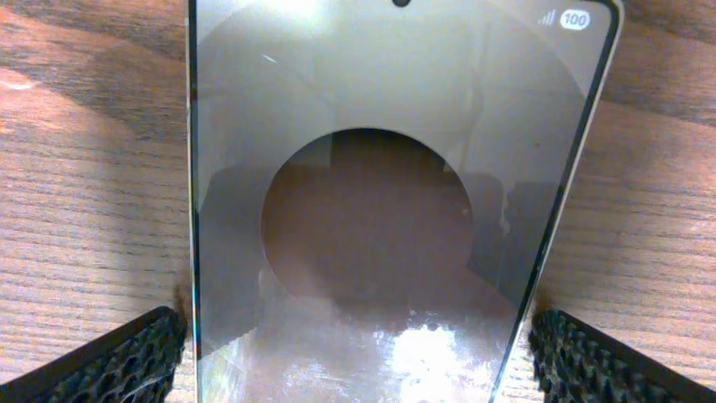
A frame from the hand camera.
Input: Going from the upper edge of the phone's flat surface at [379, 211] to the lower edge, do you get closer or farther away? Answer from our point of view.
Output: farther away
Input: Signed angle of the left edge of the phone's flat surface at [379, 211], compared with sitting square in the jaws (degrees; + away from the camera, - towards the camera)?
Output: 1
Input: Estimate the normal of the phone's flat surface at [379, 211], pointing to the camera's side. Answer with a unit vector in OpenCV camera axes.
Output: x=-0.02, y=0.34, z=-0.94
